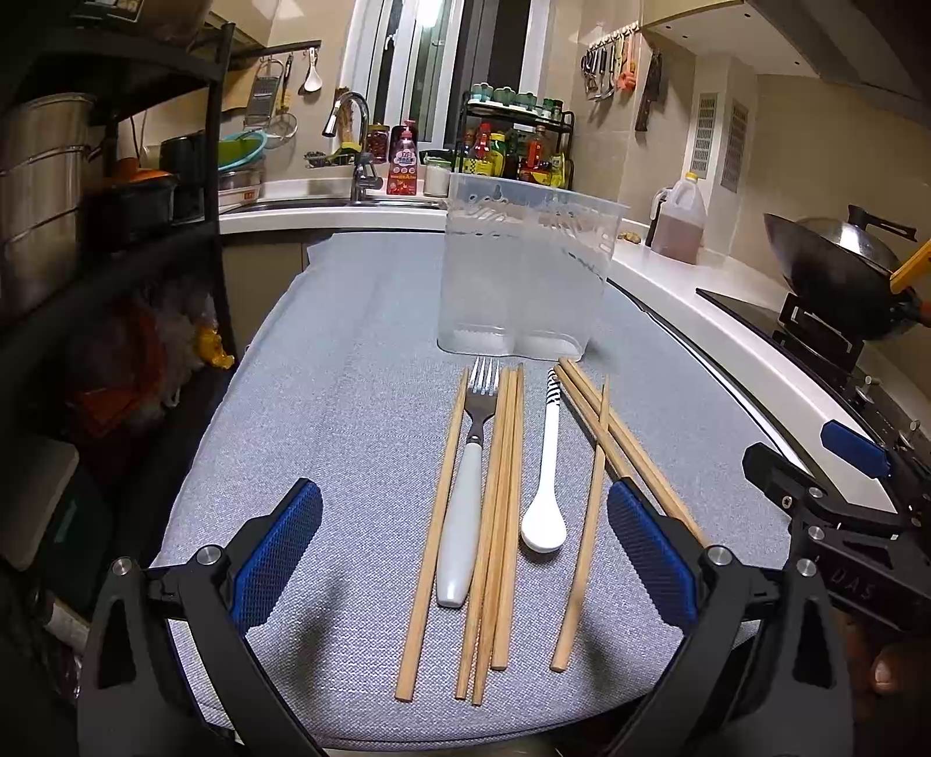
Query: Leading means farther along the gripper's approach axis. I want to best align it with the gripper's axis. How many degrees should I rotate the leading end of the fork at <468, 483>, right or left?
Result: turn it 8 deg left
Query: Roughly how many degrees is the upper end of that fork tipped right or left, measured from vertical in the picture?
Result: 9 deg right
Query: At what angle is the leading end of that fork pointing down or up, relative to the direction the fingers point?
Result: 17 deg up
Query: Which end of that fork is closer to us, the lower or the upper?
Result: lower
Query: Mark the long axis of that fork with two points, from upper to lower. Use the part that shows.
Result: <488, 358> and <447, 607>
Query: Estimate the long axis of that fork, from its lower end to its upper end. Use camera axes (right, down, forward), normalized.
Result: (0.13, -0.52, 0.84)
